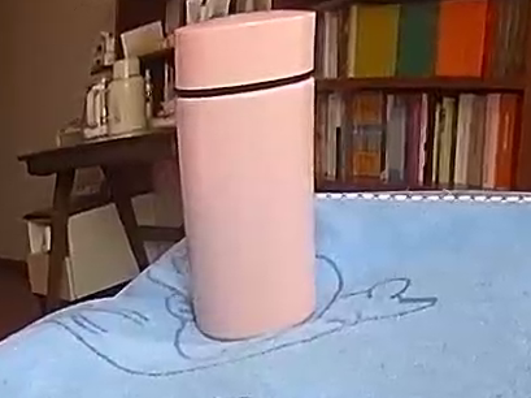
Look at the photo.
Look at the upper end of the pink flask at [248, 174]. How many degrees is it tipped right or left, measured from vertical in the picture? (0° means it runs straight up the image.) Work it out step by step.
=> Ends: upper [253, 12]; lower [255, 338]
Result: 0 deg.
